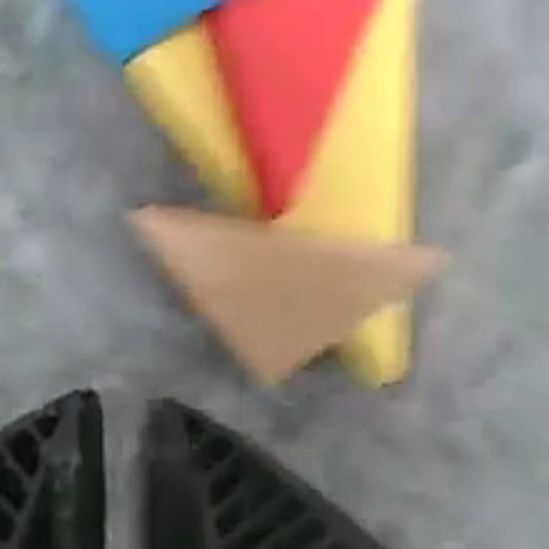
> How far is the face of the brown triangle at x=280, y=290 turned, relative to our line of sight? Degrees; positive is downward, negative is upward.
19
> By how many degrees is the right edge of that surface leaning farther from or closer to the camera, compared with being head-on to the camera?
2° farther from the camera
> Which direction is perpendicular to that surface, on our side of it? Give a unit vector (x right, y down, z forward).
[0.02, 0.30, -0.95]
